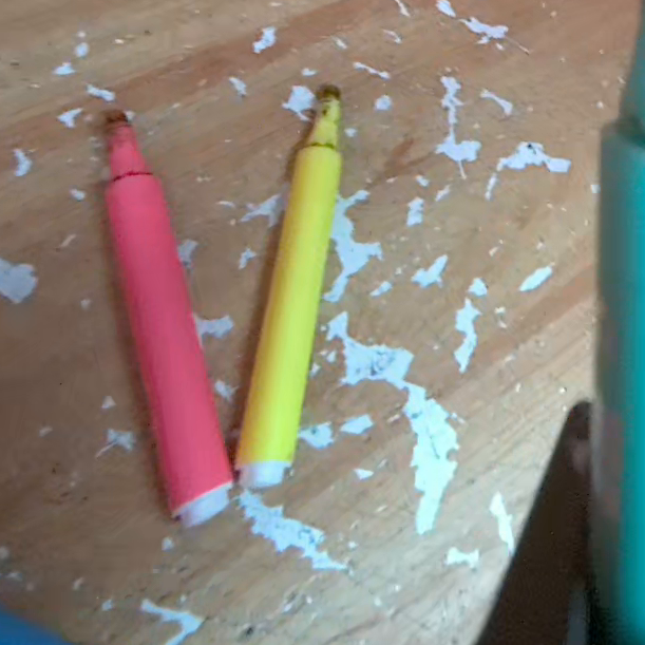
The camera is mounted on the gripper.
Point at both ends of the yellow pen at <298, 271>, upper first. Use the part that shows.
<331, 87> and <260, 487>
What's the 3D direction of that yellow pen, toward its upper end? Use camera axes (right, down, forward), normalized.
(0.09, -0.98, 0.16)
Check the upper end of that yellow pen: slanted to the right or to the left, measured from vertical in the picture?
right
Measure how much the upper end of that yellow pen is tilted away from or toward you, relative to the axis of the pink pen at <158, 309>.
0°
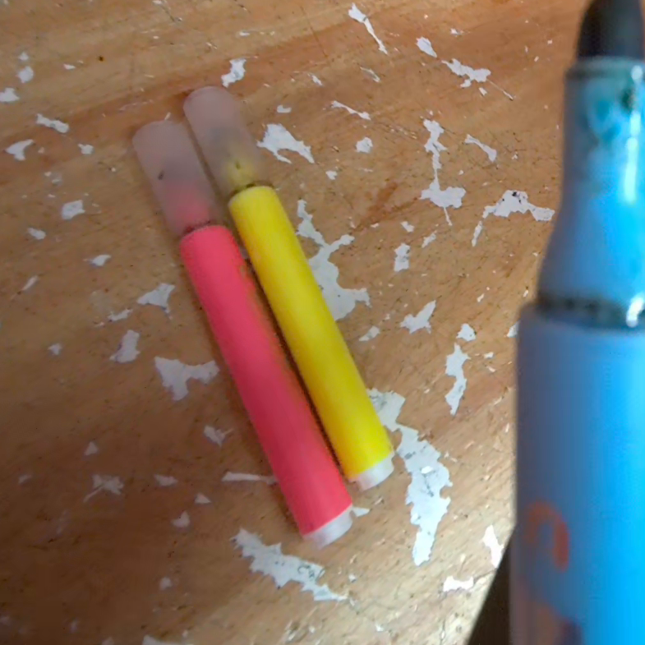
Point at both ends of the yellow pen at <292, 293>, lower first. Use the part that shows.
<377, 484> and <201, 88>
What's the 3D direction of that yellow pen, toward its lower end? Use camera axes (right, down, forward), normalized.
(0.42, 0.90, -0.13)
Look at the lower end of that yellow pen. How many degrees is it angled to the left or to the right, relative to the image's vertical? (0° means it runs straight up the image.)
right by 24°
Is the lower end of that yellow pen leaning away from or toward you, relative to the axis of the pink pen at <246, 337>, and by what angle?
0°
